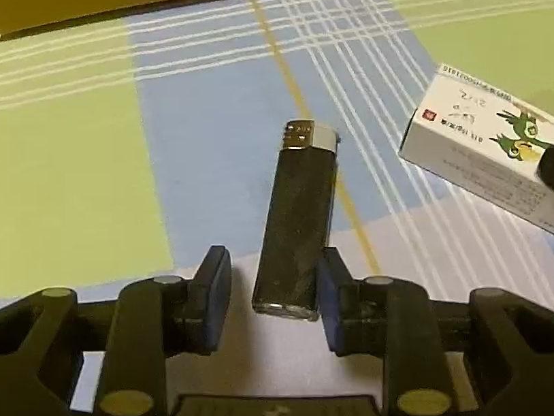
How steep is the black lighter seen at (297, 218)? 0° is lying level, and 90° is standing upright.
3°
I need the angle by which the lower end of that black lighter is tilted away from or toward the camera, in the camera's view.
Toward by 32°
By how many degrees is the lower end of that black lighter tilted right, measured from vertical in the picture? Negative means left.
-10
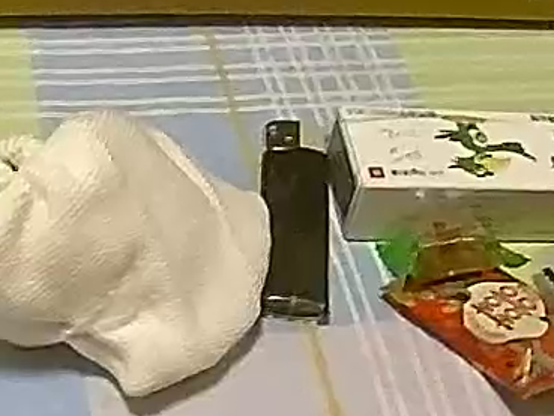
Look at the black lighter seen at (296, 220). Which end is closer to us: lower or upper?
Lower
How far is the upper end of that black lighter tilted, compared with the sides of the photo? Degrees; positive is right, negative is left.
-4
